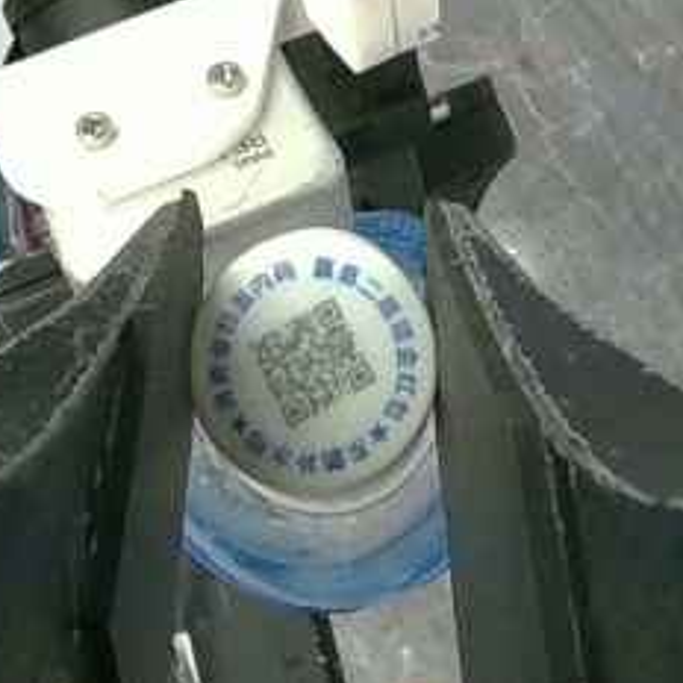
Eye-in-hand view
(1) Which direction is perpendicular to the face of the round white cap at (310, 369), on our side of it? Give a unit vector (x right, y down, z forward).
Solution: (0.02, 0.00, -1.00)
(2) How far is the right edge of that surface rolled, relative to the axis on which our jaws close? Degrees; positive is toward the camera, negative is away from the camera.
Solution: 0
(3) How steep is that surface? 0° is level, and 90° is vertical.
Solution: 14 degrees
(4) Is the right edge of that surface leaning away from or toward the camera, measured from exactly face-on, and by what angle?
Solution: 0 degrees
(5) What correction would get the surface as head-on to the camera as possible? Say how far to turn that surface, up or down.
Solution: turn it up by 1 degree
